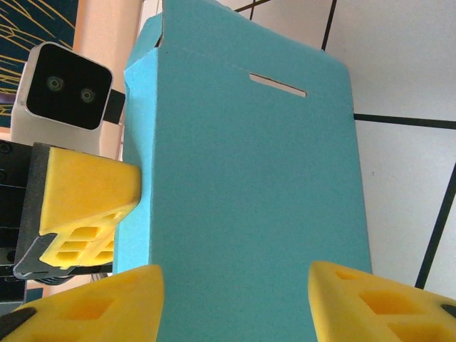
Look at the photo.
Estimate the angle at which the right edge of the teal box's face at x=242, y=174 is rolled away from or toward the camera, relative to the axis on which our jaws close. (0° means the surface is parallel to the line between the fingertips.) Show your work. Normal (right, down, forward): (0.56, -0.17, -0.81)
Line between the fingertips: (1.00, -0.02, -0.01)
Result: Away by 35 deg.
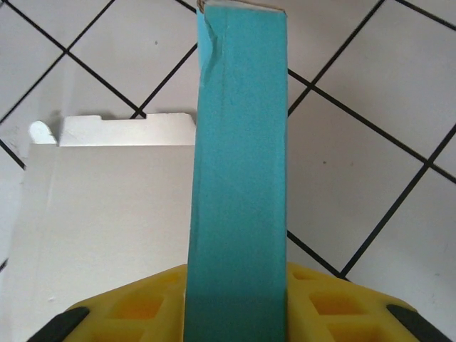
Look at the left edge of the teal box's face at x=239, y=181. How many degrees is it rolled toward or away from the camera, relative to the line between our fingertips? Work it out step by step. Normal (right, down, forward): (0.06, -0.18, -0.98)
Line between the fingertips: (1.00, -0.02, -0.01)
Result: Toward by 4 deg.
